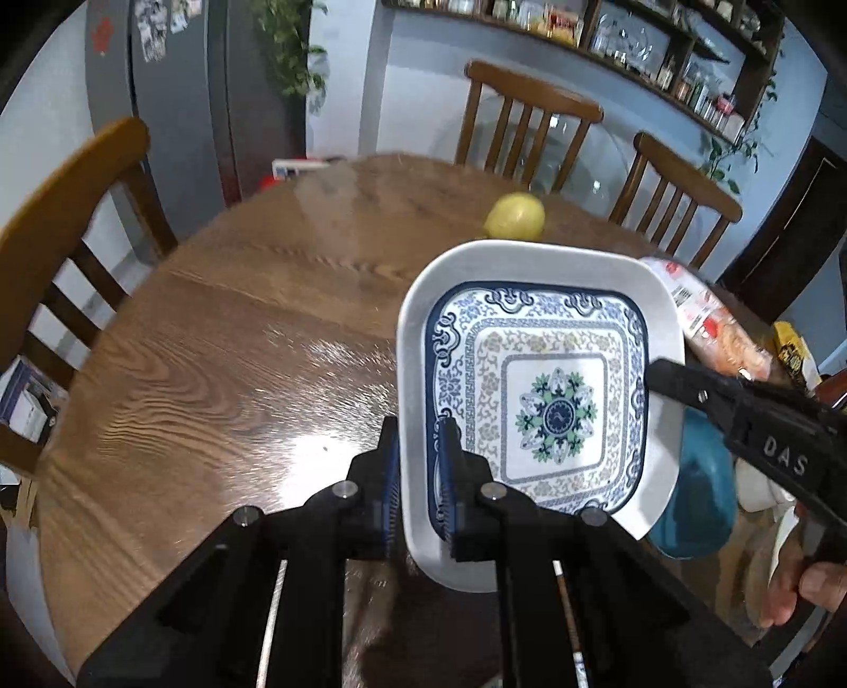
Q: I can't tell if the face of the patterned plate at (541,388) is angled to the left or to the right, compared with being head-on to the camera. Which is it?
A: Right
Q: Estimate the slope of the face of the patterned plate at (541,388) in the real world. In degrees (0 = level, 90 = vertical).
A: 26°
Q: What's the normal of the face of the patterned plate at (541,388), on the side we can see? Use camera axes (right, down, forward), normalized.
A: x=0.09, y=-0.15, z=-0.98
